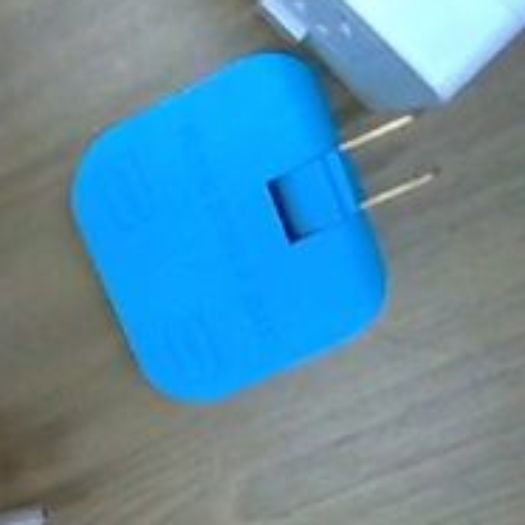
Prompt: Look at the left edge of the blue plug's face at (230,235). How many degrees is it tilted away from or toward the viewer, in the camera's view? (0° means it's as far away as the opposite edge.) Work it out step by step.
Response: Normal (right, down, forward): (0.15, 0.08, -0.98)
Result: 7° toward

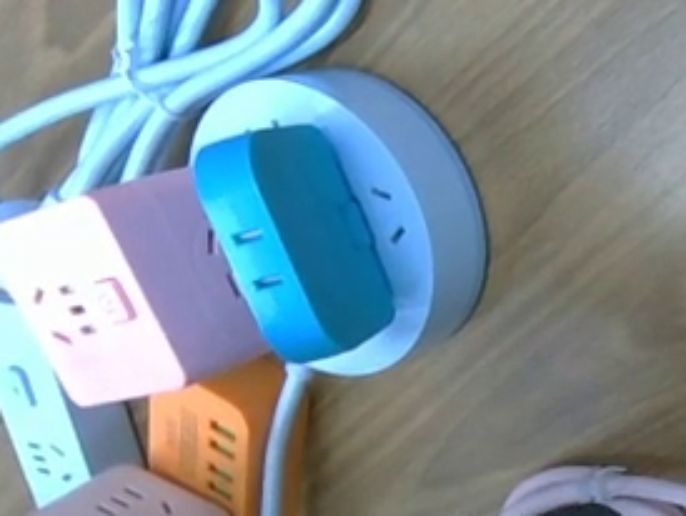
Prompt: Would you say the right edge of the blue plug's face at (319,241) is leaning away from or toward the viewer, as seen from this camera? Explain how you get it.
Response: Normal (right, down, forward): (0.84, -0.29, -0.46)
Result: away

